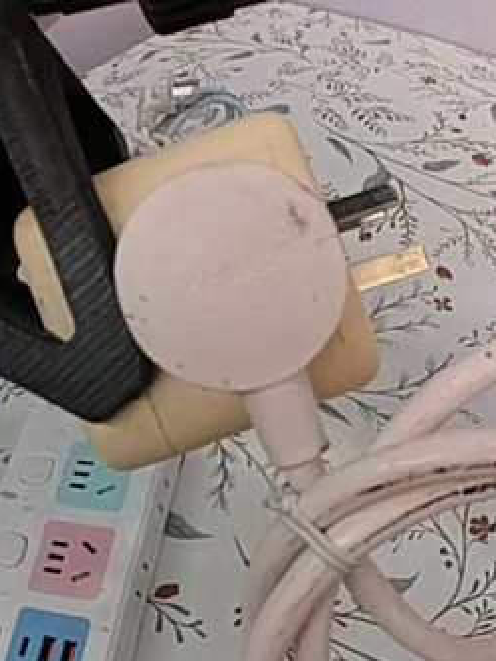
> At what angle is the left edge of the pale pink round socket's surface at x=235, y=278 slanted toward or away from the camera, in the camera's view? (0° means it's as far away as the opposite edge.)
Away by 2 degrees
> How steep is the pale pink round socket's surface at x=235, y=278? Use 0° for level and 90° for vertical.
47 degrees
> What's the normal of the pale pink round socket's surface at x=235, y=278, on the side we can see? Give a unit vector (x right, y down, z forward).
x=-0.01, y=0.08, z=-1.00
